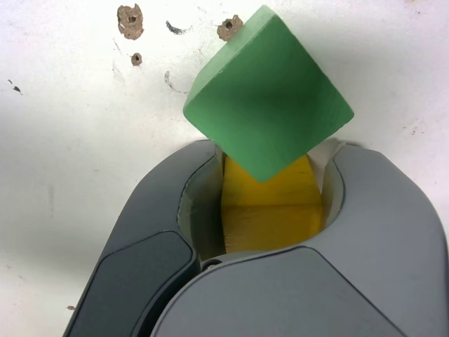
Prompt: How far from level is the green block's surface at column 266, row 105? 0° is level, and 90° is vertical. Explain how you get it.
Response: Normal (right, down, forward): [-0.03, 0.55, -0.83]
Up: [-0.03, 0.56, -0.83]
Result: 0 deg

